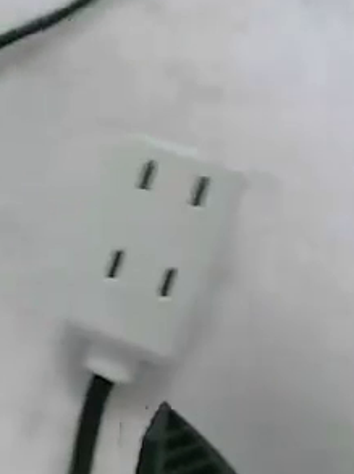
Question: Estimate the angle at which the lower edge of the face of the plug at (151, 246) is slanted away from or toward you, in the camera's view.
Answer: 4° toward

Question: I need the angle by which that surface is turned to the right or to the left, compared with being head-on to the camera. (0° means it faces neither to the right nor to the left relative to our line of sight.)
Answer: 2° right

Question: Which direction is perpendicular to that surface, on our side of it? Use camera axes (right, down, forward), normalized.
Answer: [0.06, -0.08, -1.00]

